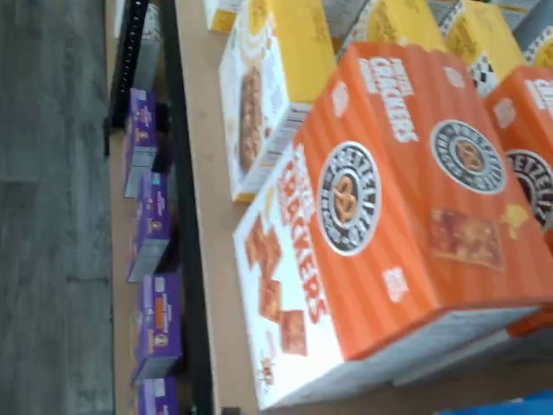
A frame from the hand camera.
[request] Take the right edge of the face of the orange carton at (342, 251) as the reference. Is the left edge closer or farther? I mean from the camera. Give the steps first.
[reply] Normal (right, down, forward): x=-0.92, y=-0.02, z=-0.40
Result: Farther
